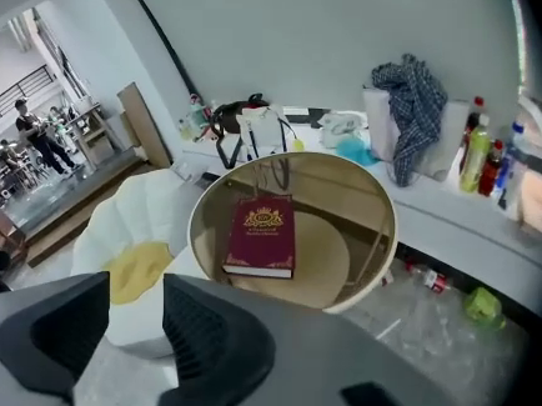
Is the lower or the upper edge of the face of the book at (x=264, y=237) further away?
upper

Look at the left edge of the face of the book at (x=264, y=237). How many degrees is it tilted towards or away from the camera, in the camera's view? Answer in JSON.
{"direction": "away", "degrees": 6}

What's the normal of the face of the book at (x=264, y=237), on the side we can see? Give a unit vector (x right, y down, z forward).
(-0.10, -0.69, -0.71)

